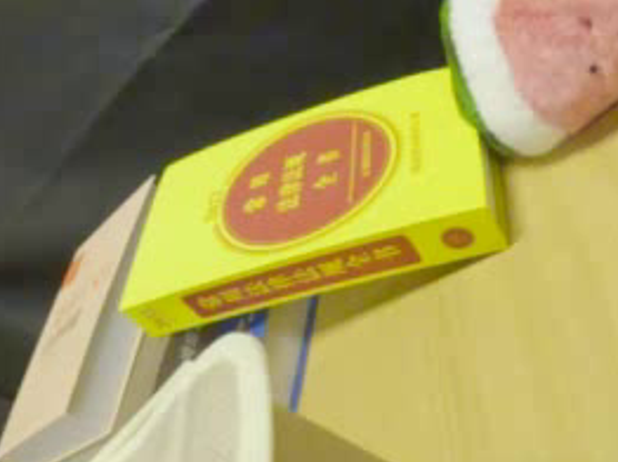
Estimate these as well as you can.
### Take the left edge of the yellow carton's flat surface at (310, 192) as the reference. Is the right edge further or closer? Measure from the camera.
Closer

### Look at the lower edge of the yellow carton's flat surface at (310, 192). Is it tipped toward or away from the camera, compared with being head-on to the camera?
Toward

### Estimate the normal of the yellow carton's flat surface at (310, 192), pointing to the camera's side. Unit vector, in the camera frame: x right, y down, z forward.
[-0.50, -0.59, -0.64]

